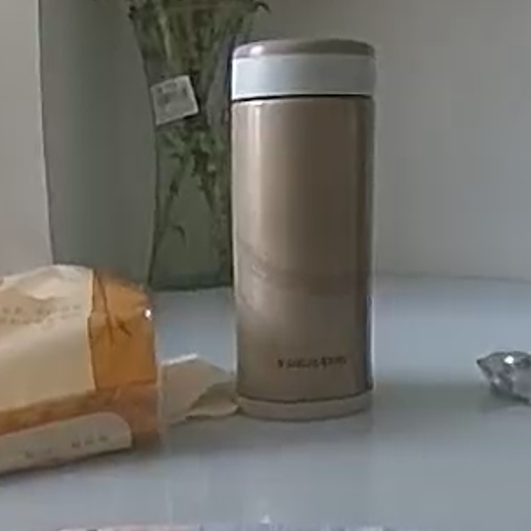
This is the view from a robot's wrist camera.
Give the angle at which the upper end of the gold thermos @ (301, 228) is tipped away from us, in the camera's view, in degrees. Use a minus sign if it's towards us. -4
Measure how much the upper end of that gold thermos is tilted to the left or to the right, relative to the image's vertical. To the left by 2°
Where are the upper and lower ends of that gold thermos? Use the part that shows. (297, 39) and (308, 420)
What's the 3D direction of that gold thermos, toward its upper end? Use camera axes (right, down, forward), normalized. x=-0.06, y=-0.99, z=-0.10
